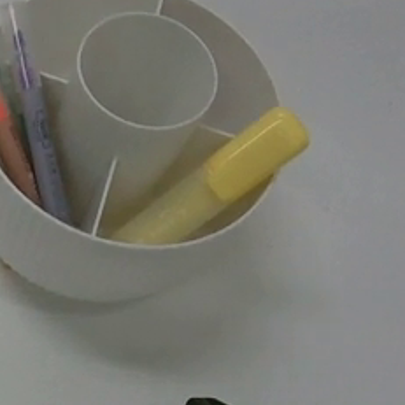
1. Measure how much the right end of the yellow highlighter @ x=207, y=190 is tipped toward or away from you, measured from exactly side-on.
Toward me by 8°.
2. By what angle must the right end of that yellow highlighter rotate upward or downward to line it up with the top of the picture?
Turn it downward by 38°.
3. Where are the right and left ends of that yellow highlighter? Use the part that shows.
x=298, y=119 and x=123, y=254
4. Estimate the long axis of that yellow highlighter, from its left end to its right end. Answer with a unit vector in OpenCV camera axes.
[0.78, -0.61, -0.15]
